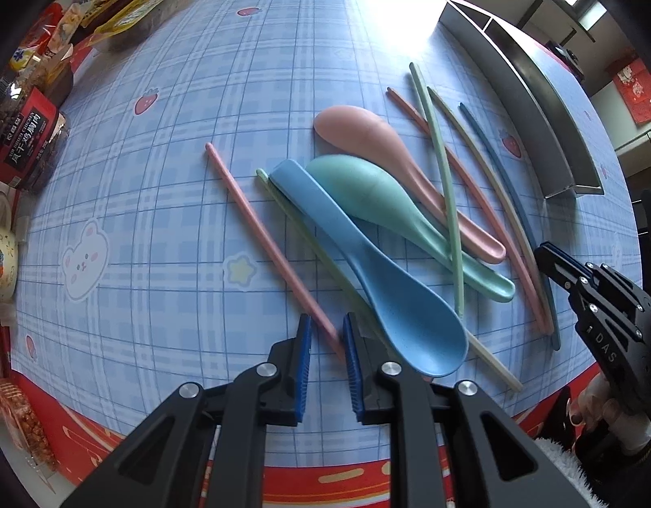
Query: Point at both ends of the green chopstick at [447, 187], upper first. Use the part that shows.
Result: [411, 62] and [459, 318]
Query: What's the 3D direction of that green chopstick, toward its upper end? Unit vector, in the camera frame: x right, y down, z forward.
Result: x=-0.01, y=-0.98, z=0.18
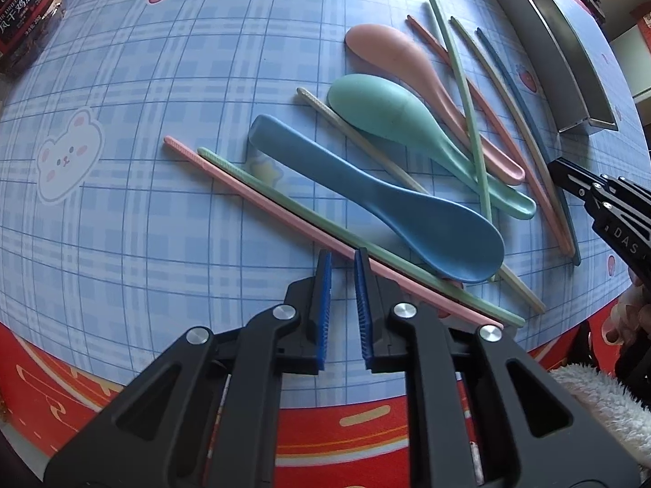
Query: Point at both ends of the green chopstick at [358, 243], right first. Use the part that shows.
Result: [523, 325] and [198, 148]
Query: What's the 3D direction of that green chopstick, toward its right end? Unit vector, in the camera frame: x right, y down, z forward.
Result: x=0.87, y=0.48, z=0.13
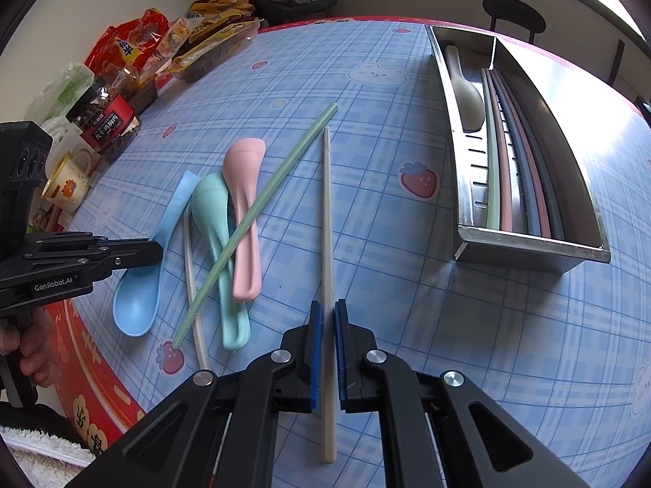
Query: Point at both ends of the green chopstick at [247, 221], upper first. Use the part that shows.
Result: [336, 104] and [173, 349]
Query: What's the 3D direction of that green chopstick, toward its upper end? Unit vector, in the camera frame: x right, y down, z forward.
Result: x=0.46, y=-0.83, z=0.32
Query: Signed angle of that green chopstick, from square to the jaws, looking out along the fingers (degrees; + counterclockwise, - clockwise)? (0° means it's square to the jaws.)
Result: -32
